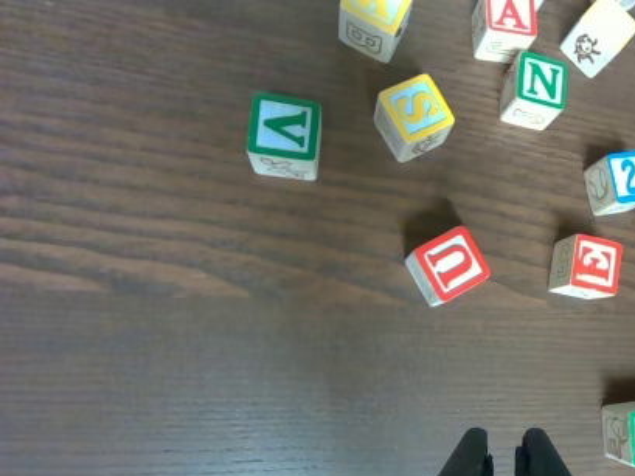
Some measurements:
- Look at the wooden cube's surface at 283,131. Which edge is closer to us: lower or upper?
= The lower edge.
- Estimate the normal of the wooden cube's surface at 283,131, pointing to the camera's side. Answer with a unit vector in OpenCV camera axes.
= [-0.03, -0.20, -0.98]
